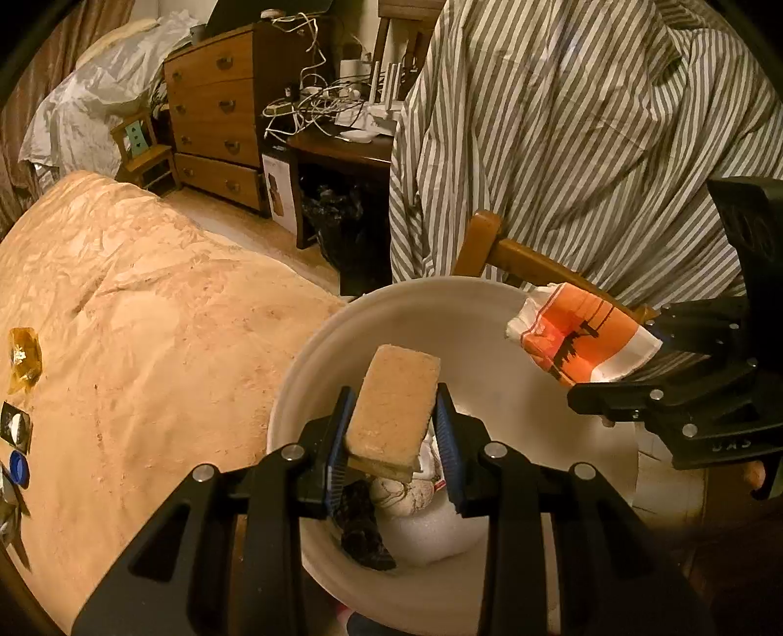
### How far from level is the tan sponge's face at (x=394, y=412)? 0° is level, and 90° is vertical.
8°

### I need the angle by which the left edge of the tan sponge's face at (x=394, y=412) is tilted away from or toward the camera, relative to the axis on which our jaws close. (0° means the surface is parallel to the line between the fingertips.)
toward by 6°

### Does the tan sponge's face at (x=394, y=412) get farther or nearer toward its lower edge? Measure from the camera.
nearer

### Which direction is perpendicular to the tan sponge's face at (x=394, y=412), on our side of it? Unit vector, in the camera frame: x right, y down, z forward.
[0.10, -0.68, -0.73]

